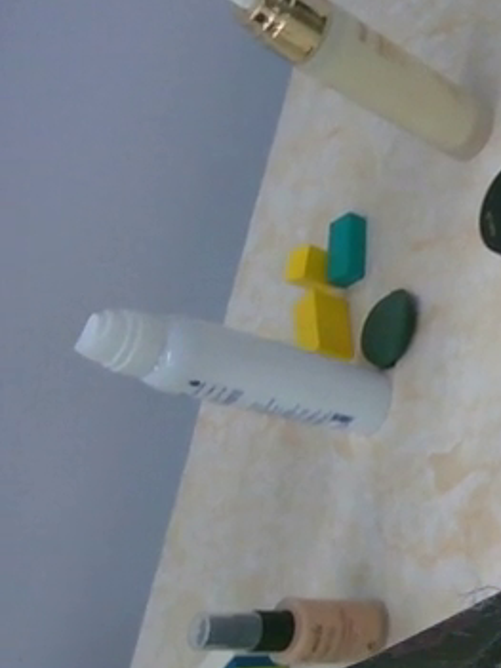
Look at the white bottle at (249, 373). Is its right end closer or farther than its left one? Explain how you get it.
Ends: right (388, 409); left (81, 329)
Axis, left to right (right, down, forward): x=0.87, y=0.29, z=0.39
Result: Farther.
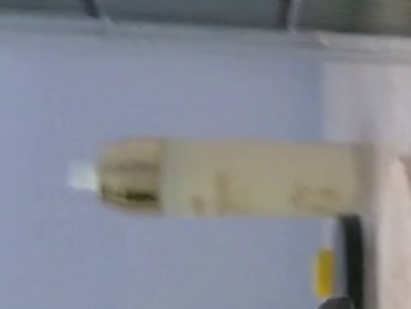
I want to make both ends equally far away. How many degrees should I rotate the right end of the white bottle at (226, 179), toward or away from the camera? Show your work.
Ends: right (367, 181); left (71, 176)
Axis, left to right (right, down, forward): x=1.00, y=0.01, z=-0.06
Result: Turn it away from the camera by 2°.
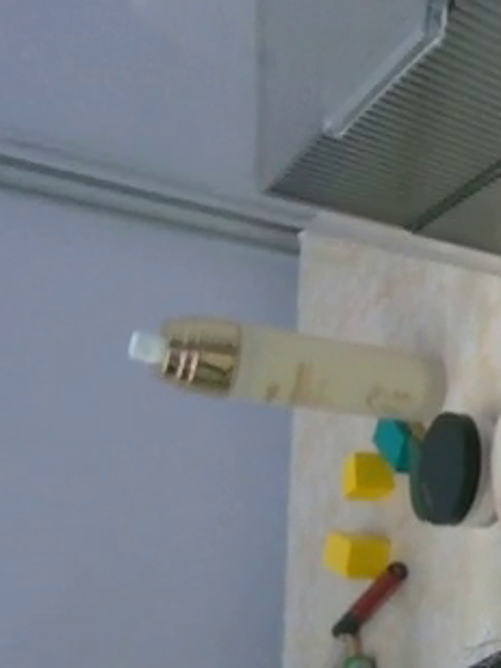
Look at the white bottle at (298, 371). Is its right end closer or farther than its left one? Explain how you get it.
Ends: right (443, 395); left (130, 343)
Axis, left to right (right, down, forward): x=0.97, y=0.18, z=0.19
Result: Farther.
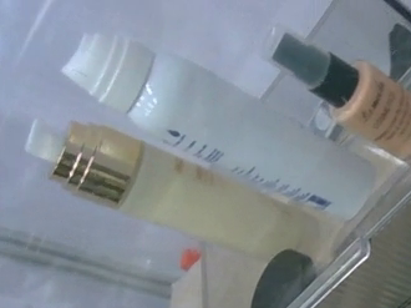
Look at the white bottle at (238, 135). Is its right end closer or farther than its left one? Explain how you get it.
Ends: right (366, 199); left (70, 50)
Axis, left to right (right, down, forward): x=0.89, y=0.41, z=0.21
Result: Farther.
